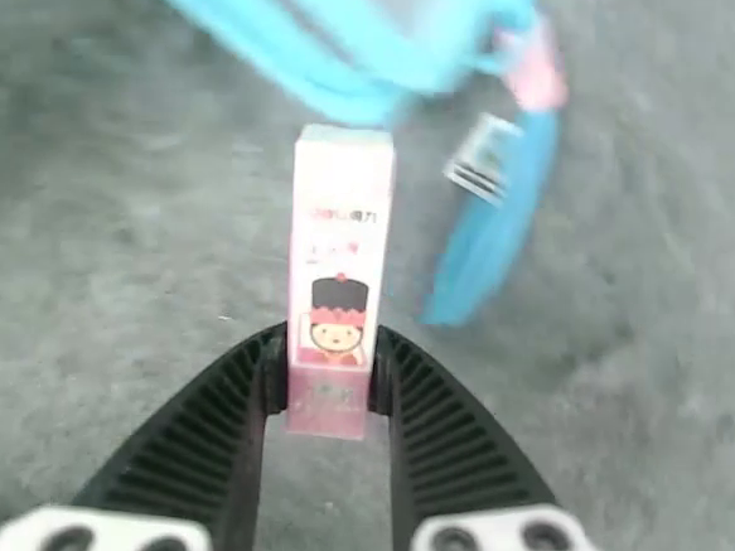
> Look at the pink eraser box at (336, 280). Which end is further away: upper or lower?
The lower end
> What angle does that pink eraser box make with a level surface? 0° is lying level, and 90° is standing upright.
18 degrees
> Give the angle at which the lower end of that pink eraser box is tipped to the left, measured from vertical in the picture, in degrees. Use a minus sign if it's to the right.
6
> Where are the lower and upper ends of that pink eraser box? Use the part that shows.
(320, 437) and (351, 128)
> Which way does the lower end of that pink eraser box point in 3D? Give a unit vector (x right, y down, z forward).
x=-0.11, y=0.91, z=0.40
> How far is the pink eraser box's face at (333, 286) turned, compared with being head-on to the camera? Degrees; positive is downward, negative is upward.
25
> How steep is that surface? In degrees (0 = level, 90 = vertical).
19 degrees
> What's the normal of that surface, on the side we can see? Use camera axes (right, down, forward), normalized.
x=0.01, y=0.40, z=-0.92
